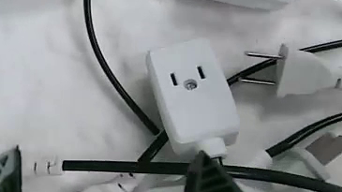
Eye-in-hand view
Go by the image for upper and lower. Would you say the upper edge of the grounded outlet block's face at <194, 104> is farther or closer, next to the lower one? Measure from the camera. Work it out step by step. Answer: Normal (right, down, forward): (0.09, -0.30, -0.95)
Result: farther
